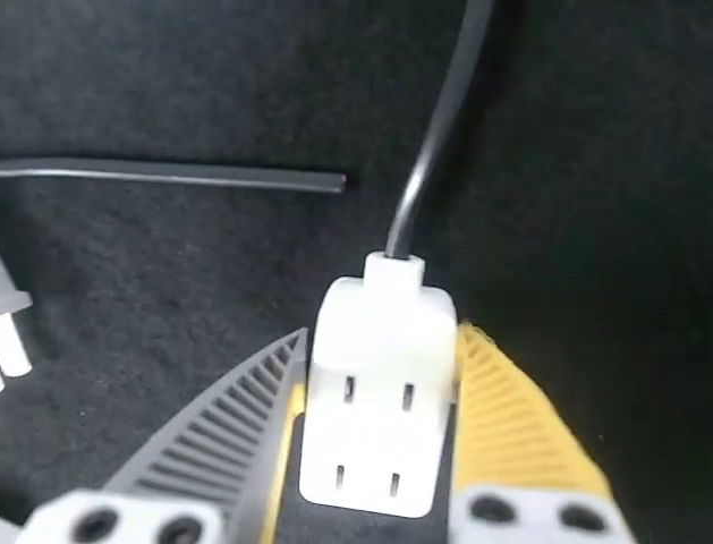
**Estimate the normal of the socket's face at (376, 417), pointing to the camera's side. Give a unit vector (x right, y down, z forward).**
x=-0.07, y=0.22, z=-0.97

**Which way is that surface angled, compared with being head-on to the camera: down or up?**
Down

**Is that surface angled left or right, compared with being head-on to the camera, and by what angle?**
Left by 2 degrees

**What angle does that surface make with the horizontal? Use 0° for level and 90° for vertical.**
3 degrees

